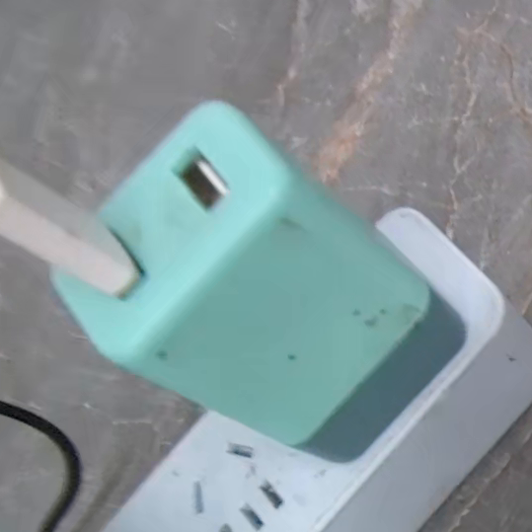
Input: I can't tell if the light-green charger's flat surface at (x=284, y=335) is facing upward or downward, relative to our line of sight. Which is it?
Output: Down.
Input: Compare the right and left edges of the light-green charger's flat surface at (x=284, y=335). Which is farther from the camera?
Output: Right.
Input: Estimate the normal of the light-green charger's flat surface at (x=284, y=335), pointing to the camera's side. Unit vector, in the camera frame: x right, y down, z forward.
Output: [0.33, 0.46, -0.82]
